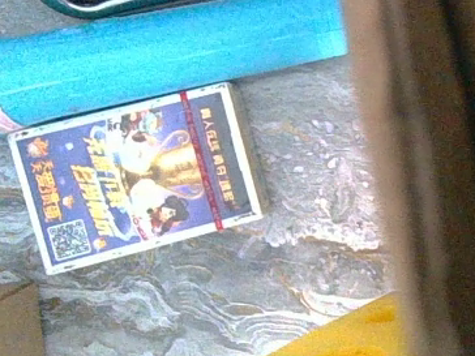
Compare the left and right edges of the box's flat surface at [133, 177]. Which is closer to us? right
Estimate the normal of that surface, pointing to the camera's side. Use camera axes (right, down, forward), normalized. (-0.21, 0.08, -0.97)
